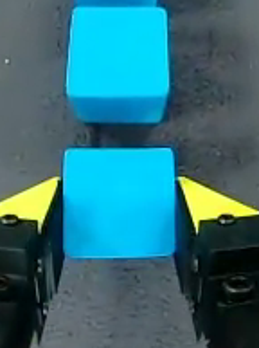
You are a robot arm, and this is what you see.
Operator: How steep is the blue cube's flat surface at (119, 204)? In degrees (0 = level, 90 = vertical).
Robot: 5°.
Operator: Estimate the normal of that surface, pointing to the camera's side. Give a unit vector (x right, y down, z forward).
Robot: x=0.02, y=-0.19, z=-0.98
